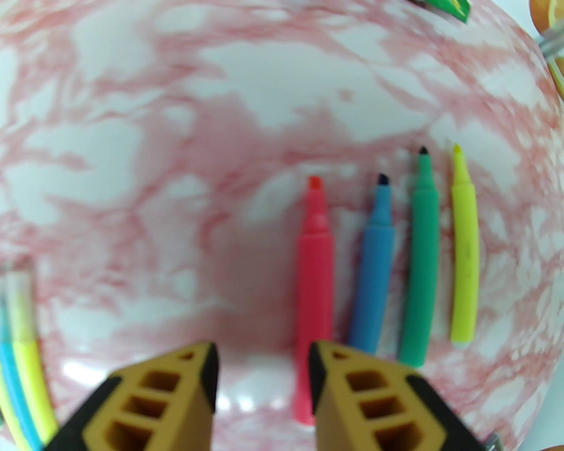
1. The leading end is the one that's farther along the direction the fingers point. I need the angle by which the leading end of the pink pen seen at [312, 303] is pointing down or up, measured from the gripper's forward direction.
Up by 56 degrees
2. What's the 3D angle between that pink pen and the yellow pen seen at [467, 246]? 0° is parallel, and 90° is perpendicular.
4 degrees
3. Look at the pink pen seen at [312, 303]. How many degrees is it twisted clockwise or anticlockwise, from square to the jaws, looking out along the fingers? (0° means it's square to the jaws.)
Clockwise by 5 degrees
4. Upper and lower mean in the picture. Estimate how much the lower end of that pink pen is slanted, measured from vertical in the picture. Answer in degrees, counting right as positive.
-5
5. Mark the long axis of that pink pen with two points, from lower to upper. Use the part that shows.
[298, 424] and [318, 176]
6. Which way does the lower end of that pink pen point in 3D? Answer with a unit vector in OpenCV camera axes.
[-0.05, 1.00, -0.08]
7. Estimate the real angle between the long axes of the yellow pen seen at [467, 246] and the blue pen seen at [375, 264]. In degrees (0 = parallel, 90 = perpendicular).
9 degrees
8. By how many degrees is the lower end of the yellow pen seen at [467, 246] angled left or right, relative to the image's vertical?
Right by 1 degree
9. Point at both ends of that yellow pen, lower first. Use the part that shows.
[460, 347] and [457, 144]
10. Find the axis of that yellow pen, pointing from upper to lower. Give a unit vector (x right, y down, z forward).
[0.02, 1.00, -0.08]
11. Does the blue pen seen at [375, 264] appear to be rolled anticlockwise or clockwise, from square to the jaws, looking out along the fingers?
Clockwise
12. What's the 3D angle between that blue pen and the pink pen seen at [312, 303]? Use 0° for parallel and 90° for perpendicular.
6 degrees
